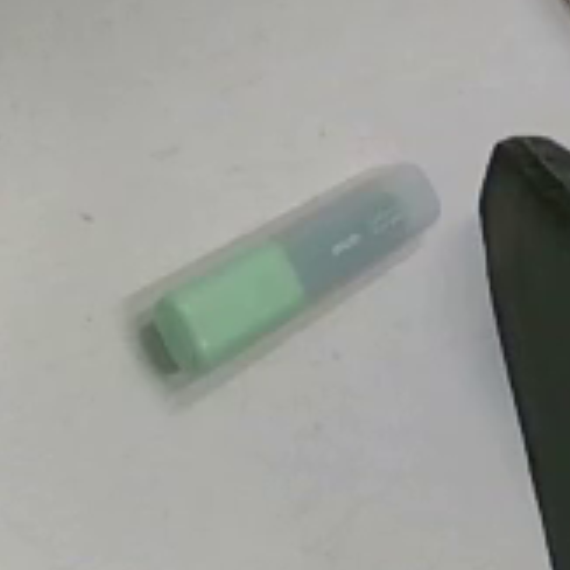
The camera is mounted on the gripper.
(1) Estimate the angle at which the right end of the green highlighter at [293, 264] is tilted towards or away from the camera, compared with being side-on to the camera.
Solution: 45° away from the camera.
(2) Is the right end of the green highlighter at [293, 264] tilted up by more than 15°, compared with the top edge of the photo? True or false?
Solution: True.
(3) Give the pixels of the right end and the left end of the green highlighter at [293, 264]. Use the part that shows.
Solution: [430, 184] and [156, 343]
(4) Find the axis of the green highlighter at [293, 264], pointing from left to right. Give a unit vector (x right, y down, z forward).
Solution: x=0.62, y=-0.37, z=0.69
